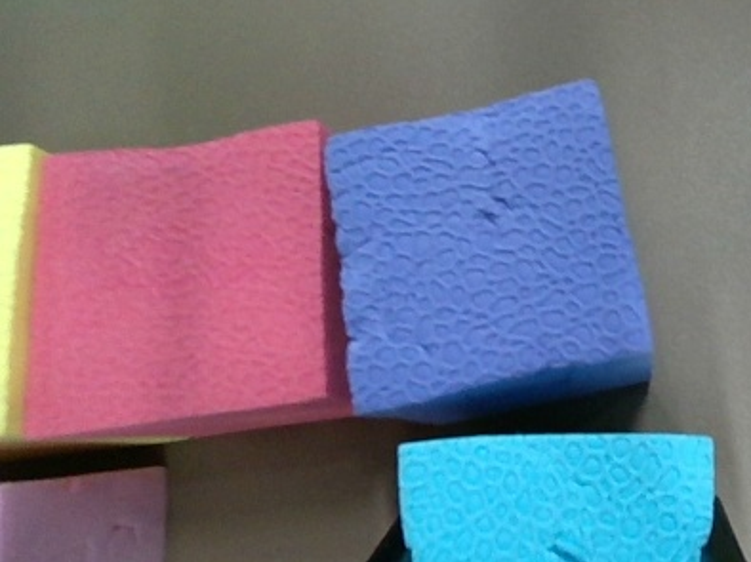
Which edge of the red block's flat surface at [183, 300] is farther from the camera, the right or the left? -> the left edge
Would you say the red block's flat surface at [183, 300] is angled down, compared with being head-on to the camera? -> no
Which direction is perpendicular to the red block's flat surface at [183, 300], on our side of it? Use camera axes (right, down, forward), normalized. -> x=-0.35, y=-0.18, z=-0.92
